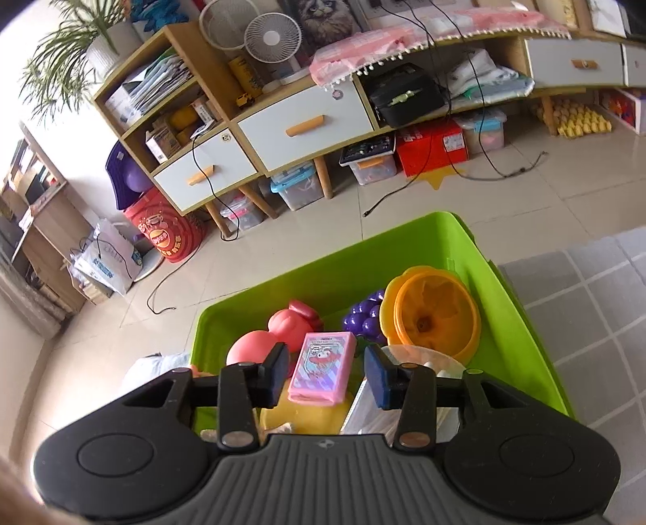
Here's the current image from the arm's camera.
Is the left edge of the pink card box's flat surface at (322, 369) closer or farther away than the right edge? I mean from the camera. farther away
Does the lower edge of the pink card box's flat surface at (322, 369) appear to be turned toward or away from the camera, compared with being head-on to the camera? toward the camera
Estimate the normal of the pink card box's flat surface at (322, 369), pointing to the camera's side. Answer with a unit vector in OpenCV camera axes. x=-0.38, y=-0.67, z=-0.64
